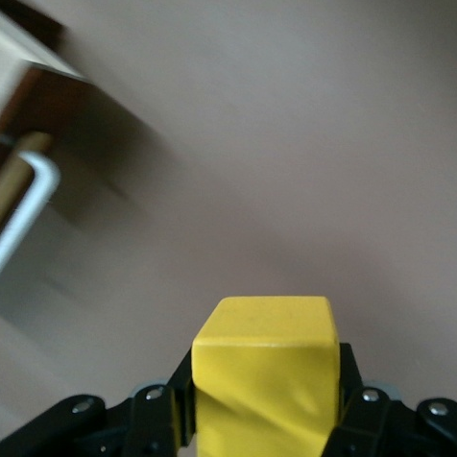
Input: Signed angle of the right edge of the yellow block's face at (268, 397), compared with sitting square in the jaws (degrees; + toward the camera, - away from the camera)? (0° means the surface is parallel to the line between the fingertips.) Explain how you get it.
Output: Normal (right, down, forward): [-0.21, 0.06, -0.98]
Line between the fingertips: [0.98, -0.01, -0.18]
Result: 2
